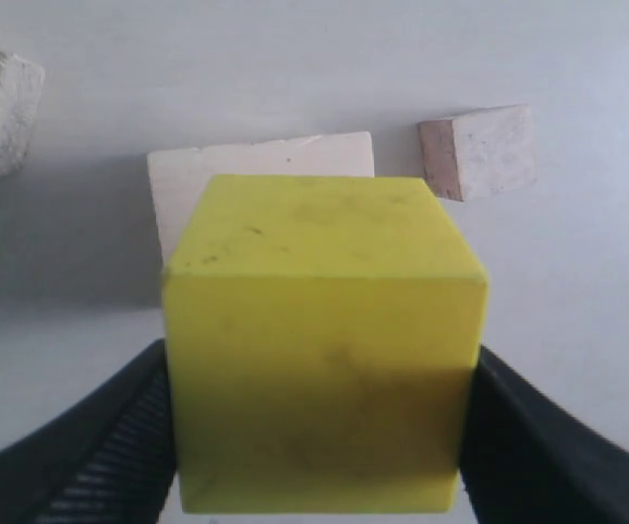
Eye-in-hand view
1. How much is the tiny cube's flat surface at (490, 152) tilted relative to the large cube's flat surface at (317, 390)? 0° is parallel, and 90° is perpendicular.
17°
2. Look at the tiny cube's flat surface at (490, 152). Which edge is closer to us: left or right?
The left edge
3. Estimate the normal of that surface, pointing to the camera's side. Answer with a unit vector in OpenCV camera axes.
(0.21, 0.20, -0.96)
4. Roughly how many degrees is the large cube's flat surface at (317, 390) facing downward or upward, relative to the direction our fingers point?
Downward by 2°
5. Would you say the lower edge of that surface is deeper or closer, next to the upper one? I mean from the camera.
Deeper
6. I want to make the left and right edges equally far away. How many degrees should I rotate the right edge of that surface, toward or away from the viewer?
Turn it toward the viewer by 2°
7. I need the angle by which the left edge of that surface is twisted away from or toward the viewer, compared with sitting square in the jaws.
Toward the viewer by 2°
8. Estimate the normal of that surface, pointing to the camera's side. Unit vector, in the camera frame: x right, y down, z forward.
(0.03, 0.42, -0.91)
